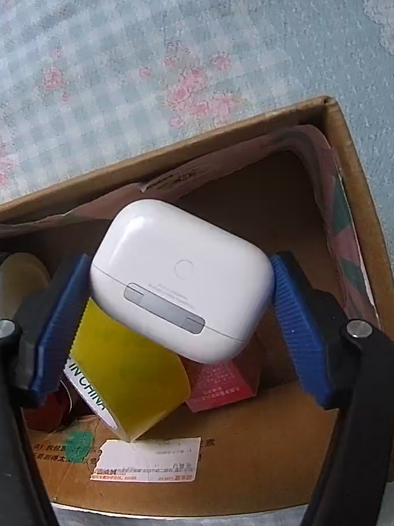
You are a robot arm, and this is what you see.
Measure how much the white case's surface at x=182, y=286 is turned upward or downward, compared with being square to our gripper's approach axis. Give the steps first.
Normal (right, down, forward): (-0.06, -0.13, -0.99)
Fingers: (-0.05, -0.50, 0.87)
Result: 37 deg upward.
